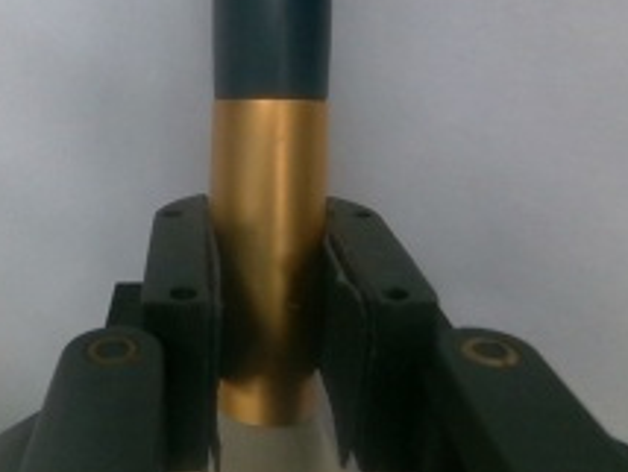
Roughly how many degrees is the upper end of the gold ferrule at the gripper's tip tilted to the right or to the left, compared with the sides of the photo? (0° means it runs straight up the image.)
0 deg
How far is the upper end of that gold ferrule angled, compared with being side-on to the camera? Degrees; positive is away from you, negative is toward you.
-18
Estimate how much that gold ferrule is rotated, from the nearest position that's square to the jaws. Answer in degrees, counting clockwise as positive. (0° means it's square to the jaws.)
-1
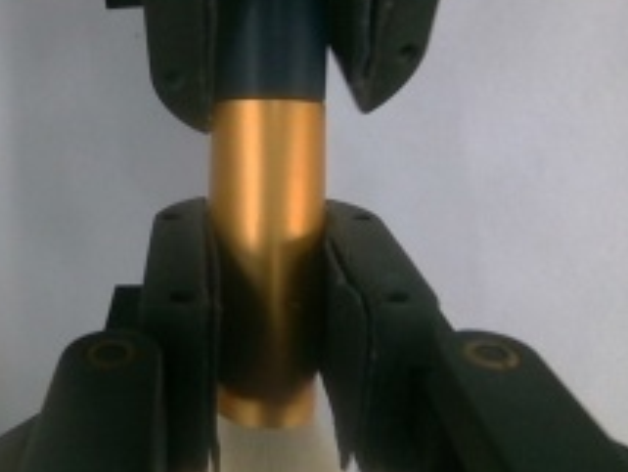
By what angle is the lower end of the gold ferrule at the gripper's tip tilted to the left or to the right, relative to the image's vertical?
left by 1 deg
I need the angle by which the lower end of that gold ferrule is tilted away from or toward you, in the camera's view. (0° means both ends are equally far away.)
away by 5 deg
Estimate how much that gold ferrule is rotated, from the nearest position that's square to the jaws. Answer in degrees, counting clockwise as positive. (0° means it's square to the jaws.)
0
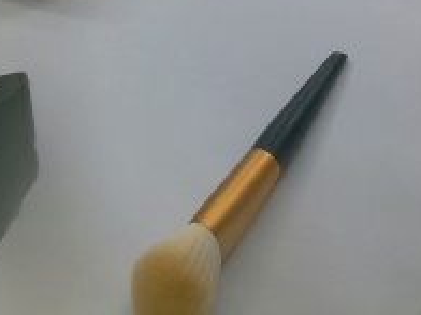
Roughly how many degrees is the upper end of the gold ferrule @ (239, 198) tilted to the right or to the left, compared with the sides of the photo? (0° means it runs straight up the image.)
right by 36 deg
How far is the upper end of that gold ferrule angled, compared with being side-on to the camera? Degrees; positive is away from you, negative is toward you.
33
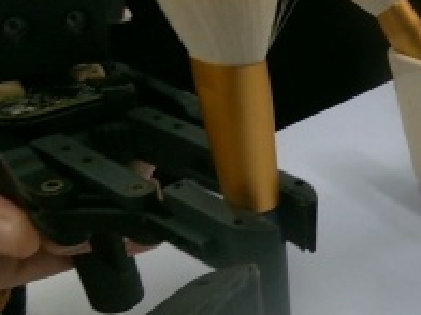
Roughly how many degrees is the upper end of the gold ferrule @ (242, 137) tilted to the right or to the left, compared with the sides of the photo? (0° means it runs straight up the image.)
left by 12 deg
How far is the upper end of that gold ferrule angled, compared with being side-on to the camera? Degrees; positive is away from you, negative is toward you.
-29
